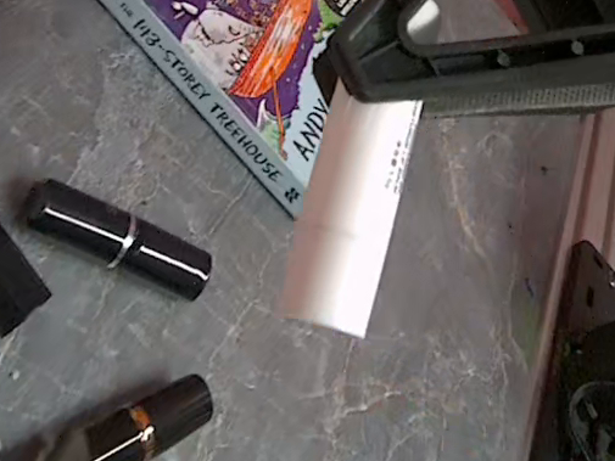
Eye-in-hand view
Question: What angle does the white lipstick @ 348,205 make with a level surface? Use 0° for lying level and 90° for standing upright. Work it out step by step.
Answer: Ends: upper 376,89; lower 319,328
Axis, lower to upper (right, down, forward): x=0.25, y=-0.96, z=0.08
Up: x=0.63, y=-0.36, z=-0.69
Result: 27 degrees

